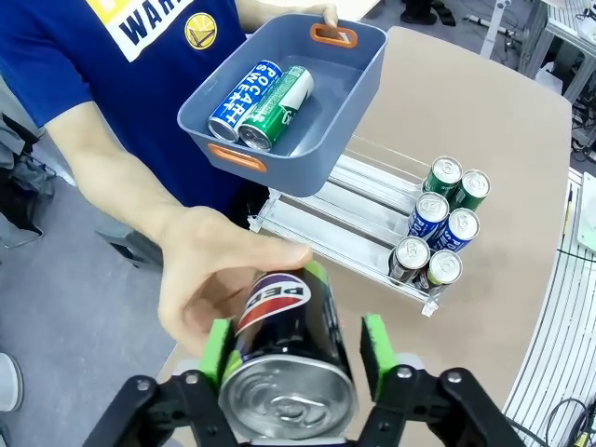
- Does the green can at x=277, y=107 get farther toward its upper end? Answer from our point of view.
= yes
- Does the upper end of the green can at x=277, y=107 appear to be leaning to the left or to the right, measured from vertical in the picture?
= right
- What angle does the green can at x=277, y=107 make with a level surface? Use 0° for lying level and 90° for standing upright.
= 1°
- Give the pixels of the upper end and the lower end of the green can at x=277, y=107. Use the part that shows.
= x=307, y=70 and x=247, y=145
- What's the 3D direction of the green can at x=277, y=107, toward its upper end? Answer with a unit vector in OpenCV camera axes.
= [0.49, -0.81, 0.30]
